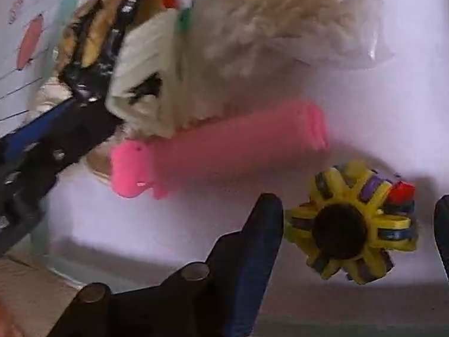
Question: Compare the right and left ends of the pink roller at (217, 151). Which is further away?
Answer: The left end.

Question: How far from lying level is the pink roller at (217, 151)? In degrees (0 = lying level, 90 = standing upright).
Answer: 4 degrees.

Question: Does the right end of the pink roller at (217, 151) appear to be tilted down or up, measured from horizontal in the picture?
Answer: Up.

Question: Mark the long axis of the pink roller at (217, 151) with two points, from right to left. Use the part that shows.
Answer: (326, 122) and (109, 178)

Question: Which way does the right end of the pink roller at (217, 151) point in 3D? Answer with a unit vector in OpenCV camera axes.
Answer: x=0.83, y=-0.20, z=-0.51

